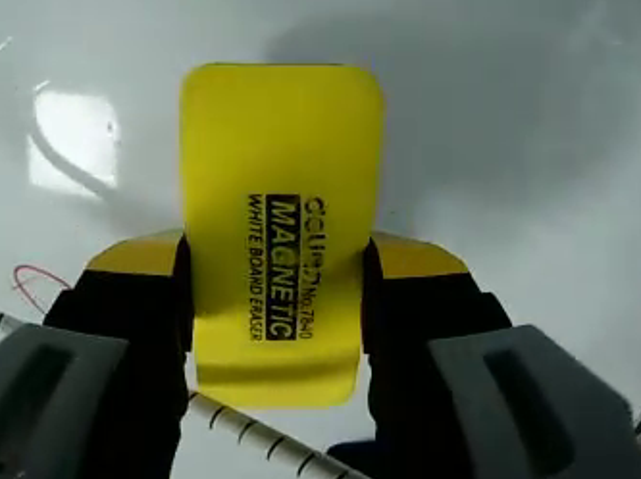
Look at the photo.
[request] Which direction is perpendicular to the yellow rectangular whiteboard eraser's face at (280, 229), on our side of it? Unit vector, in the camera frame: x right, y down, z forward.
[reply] (0.12, 0.41, -0.90)
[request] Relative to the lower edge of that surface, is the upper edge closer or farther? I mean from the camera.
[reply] closer
